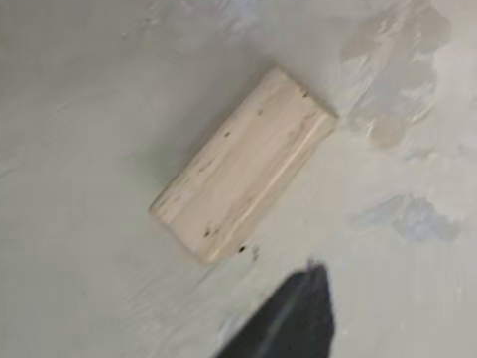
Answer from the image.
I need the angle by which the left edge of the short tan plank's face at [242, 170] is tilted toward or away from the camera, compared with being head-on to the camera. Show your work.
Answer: Normal (right, down, forward): (-0.24, -0.01, -0.97)
Result: Away by 13 degrees.
